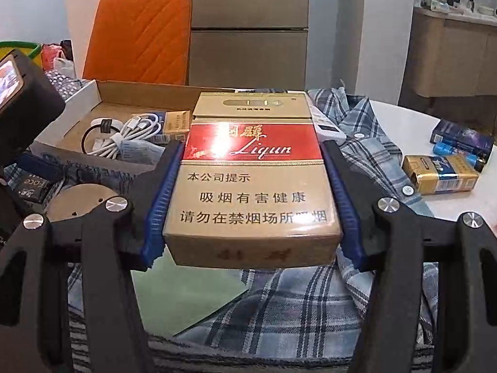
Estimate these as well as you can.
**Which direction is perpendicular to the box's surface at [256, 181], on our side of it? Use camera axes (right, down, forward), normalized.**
[0.01, -0.65, -0.76]

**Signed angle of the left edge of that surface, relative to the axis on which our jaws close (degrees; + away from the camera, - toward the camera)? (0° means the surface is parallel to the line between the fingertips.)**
-1

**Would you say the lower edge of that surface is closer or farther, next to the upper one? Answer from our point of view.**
Closer

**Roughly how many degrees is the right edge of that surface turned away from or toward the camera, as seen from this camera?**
Away from the camera by 2 degrees

